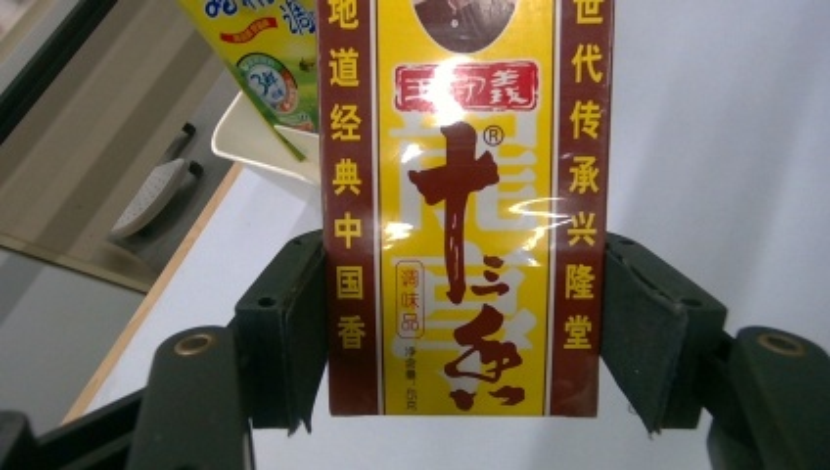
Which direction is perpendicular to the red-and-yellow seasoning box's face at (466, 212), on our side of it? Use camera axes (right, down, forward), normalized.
x=-0.06, y=0.13, z=-0.99
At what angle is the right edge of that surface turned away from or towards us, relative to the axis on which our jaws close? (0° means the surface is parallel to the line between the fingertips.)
Towards by 3°
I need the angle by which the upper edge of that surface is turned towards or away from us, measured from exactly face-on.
Towards by 4°
